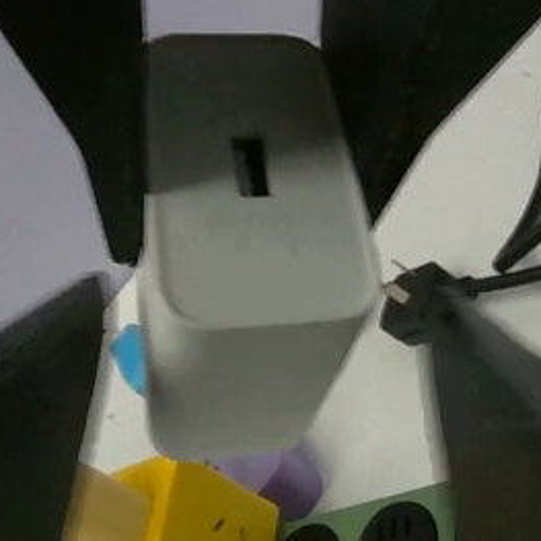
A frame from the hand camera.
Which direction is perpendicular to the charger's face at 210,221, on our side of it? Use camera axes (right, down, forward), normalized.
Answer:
(0.13, -0.50, -0.86)
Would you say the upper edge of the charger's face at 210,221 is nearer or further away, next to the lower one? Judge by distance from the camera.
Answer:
further away
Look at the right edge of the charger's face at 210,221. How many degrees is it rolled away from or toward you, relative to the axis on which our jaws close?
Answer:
away from me by 9°
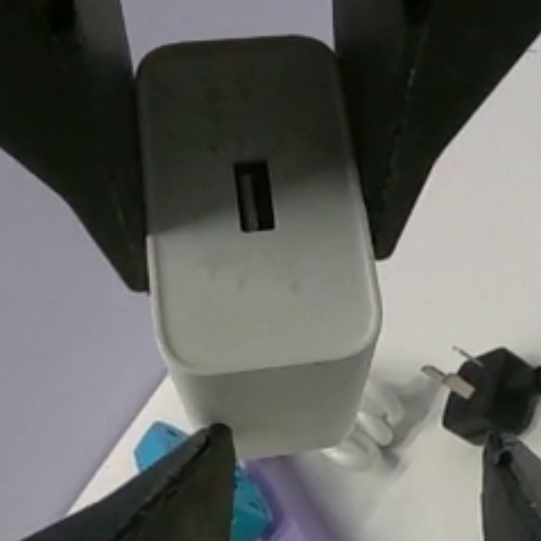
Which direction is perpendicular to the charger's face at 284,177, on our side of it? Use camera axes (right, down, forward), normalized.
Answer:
(-0.03, -0.45, -0.89)
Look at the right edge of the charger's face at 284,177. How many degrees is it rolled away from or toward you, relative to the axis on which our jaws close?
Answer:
away from me by 6°
